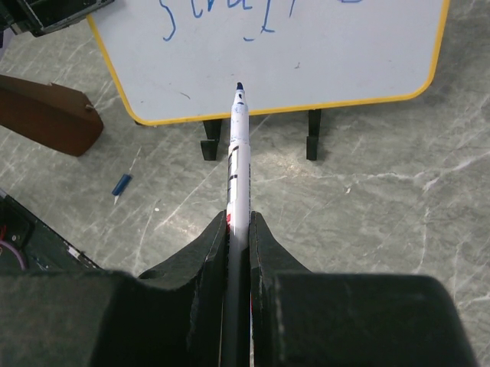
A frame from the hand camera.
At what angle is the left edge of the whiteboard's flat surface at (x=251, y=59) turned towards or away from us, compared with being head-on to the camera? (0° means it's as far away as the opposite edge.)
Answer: away by 7 degrees
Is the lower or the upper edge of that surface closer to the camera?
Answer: upper
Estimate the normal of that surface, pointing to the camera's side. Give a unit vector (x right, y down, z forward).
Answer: [-0.14, 0.61, -0.78]
